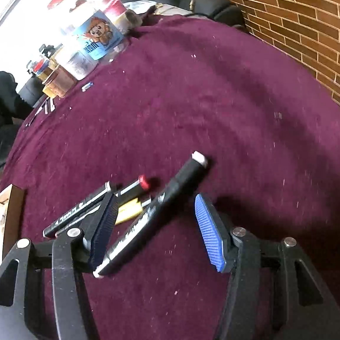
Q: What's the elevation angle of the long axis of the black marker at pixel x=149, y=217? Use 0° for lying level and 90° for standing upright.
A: 1 deg
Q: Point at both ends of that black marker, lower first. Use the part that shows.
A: x=94, y=276 and x=200, y=153
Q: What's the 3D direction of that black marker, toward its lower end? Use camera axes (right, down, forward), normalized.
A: [-0.62, 0.78, -0.05]
